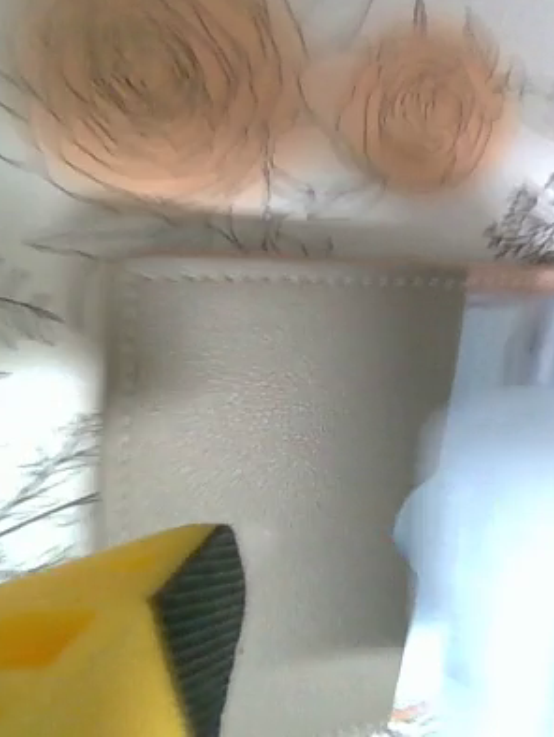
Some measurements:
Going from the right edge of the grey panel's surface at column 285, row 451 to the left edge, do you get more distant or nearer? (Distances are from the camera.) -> Nearer
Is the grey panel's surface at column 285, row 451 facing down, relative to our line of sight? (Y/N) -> Y
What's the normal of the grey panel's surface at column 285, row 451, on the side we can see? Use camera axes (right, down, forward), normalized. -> [0.15, 0.43, -0.89]
